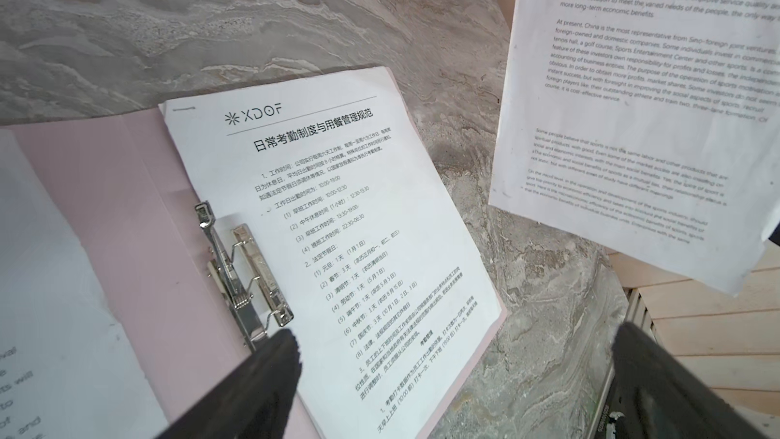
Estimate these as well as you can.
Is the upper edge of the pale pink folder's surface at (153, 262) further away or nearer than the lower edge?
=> further away
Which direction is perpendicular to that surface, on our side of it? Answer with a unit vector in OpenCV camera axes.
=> (0.57, -0.24, -0.78)
